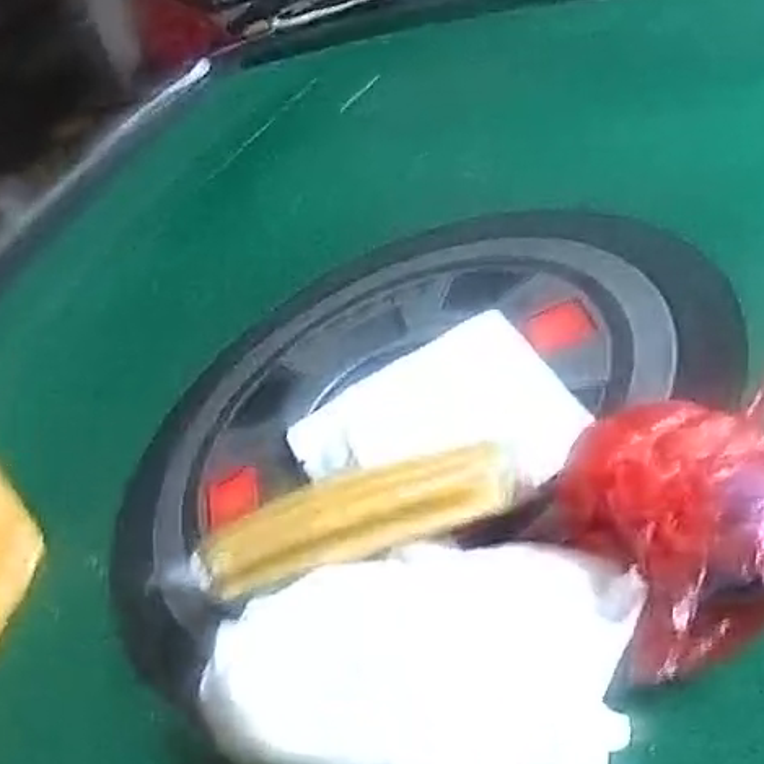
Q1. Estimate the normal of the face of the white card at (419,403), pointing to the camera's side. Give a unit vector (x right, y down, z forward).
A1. x=-0.42, y=-0.72, z=-0.56

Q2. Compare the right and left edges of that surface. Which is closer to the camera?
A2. the right edge

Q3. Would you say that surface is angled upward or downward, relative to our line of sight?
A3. upward

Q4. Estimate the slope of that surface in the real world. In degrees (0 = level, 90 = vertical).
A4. 2°

